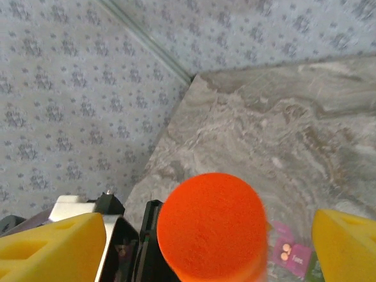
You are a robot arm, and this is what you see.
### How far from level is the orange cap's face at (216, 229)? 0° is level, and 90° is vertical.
29 degrees.

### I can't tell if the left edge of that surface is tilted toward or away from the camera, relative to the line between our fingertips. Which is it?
Away.

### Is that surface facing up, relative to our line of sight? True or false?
True.

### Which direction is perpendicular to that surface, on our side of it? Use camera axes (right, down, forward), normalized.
x=-0.21, y=-0.62, z=-0.75

